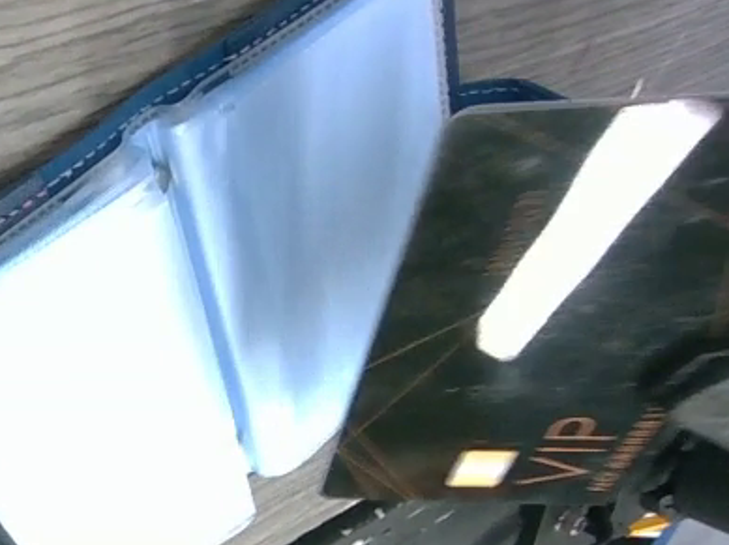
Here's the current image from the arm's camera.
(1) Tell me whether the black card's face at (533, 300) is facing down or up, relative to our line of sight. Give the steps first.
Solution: Normal (right, down, forward): [0.27, 0.59, -0.76]
Result: Down
